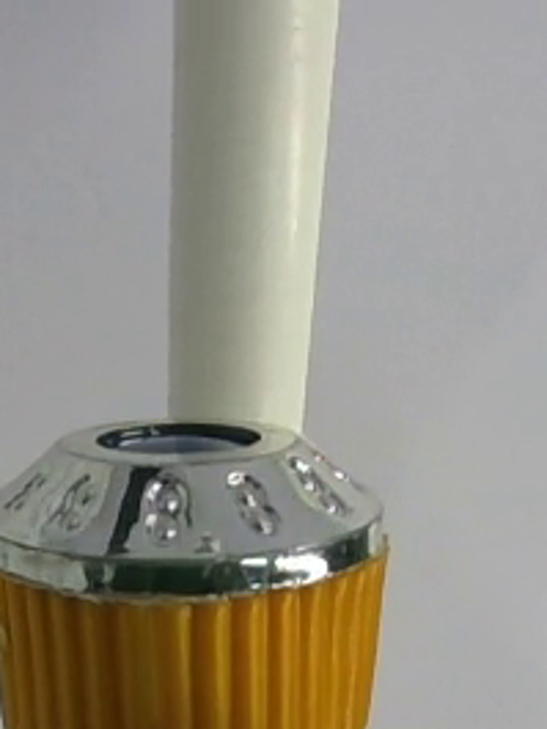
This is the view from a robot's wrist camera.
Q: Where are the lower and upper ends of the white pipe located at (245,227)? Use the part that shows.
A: (241,426) and (249,0)
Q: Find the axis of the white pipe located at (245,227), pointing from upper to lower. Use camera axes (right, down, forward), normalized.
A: x=-0.02, y=0.97, z=0.26
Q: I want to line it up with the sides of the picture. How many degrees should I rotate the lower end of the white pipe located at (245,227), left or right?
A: Turn it right by 1°.
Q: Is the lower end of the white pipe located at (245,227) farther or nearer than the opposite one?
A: Farther.
